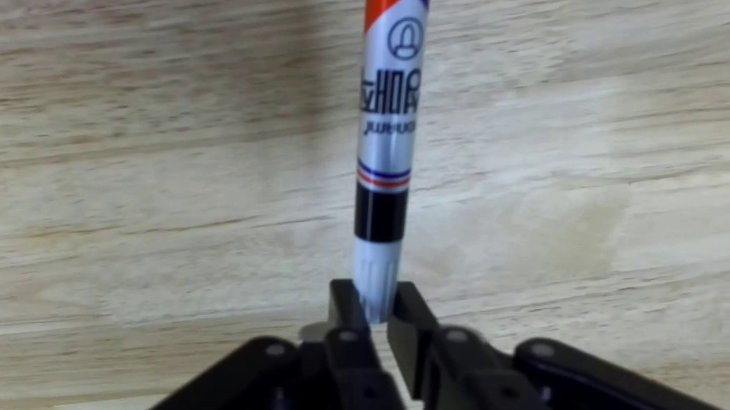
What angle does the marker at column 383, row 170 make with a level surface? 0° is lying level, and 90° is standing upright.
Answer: 4 deg
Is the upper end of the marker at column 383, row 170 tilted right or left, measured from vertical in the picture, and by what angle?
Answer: right by 6 deg
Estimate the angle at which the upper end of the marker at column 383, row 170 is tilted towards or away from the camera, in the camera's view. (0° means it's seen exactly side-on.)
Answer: towards the camera by 19 deg
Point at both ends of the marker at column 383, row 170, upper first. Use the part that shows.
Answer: column 399, row 0 and column 368, row 322
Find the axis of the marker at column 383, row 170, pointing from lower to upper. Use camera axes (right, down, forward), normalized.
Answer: [0.07, -0.93, -0.37]
